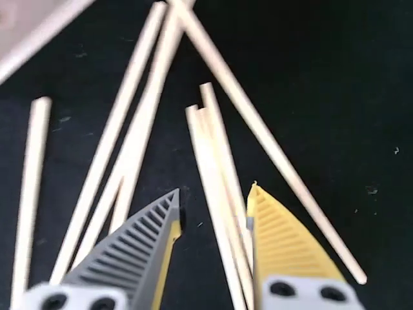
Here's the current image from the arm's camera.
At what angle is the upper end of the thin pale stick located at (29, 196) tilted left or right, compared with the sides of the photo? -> Right by 6 degrees
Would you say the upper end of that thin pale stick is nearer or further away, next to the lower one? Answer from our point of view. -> Nearer
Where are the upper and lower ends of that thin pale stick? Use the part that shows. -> (41, 96) and (17, 307)
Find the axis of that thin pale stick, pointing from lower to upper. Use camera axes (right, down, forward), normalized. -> (0.23, -0.95, -0.20)
